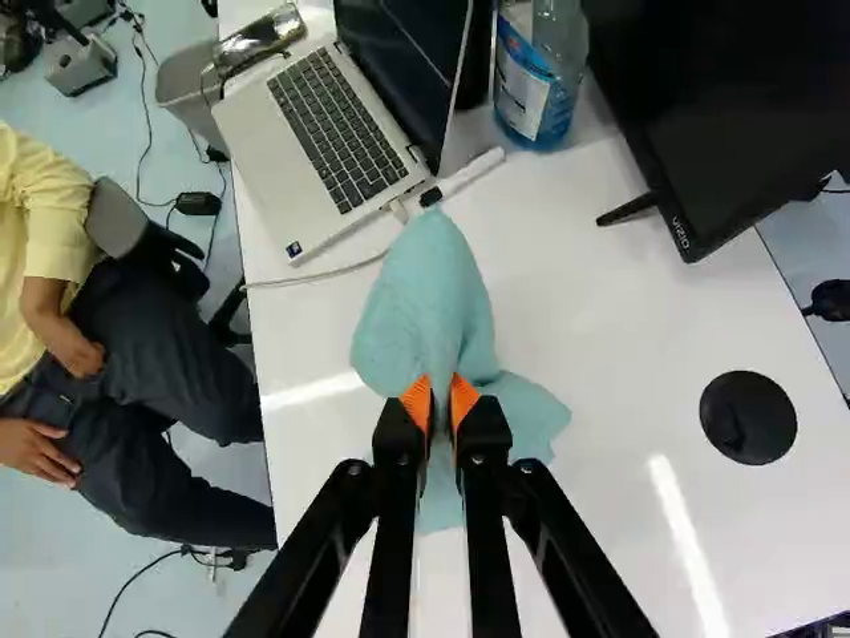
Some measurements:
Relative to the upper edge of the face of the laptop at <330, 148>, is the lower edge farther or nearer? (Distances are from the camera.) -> Nearer.
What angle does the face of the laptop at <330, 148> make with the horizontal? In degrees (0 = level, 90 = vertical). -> 1°.
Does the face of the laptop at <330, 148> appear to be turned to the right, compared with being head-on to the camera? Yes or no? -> No.
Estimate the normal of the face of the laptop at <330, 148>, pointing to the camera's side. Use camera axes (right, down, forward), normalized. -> [-0.17, -0.25, -0.95]
